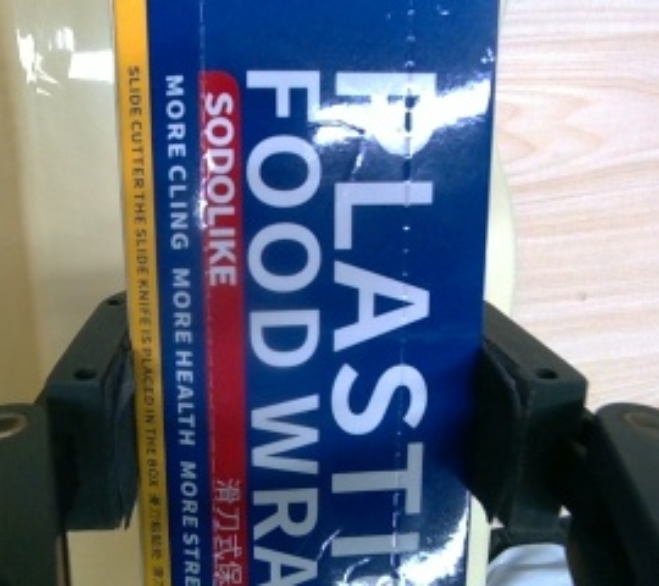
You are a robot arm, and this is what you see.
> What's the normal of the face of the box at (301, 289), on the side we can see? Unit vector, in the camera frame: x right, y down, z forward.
[0.22, 0.20, -0.95]
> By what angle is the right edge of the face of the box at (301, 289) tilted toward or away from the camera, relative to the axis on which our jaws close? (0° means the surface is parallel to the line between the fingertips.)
3 degrees away from the camera
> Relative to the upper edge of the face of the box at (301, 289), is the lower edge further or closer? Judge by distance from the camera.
further
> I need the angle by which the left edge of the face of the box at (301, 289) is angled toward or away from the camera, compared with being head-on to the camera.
10 degrees toward the camera
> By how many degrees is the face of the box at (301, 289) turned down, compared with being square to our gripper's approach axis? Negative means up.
-6
